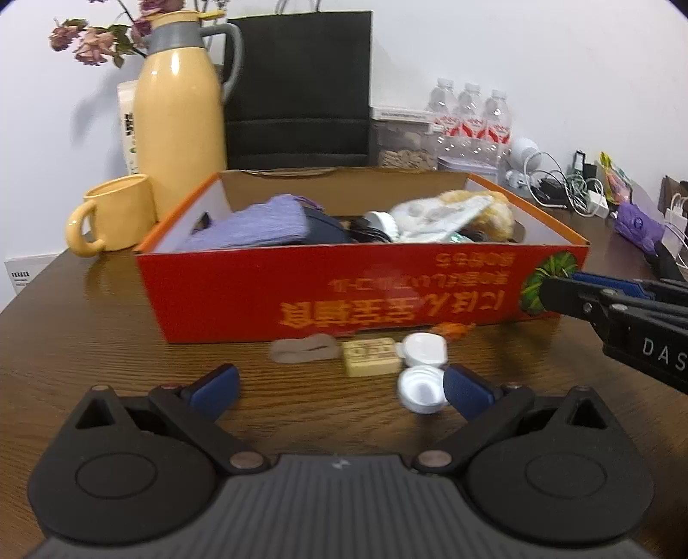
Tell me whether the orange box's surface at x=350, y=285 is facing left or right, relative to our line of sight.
Right
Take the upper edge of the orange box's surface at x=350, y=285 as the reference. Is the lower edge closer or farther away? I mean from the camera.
Farther away
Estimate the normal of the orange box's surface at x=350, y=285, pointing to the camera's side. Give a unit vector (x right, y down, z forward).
[0.13, 0.56, -0.82]
